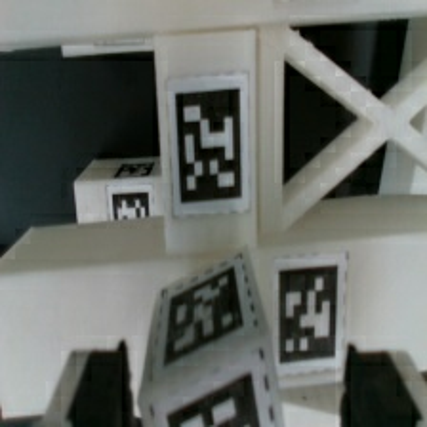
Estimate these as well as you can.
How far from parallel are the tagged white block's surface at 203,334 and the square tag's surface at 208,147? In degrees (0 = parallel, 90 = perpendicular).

88 deg

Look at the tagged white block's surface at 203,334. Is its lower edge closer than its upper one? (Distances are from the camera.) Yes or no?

yes

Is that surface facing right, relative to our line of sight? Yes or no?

no

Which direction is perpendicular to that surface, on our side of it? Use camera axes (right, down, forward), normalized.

(-0.27, -0.91, -0.31)

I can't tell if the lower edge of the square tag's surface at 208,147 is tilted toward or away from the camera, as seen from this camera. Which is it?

away from the camera

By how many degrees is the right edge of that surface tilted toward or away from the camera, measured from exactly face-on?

away from the camera by 1 deg

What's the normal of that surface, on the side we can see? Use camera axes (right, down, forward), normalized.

(0.03, 0.28, -0.96)

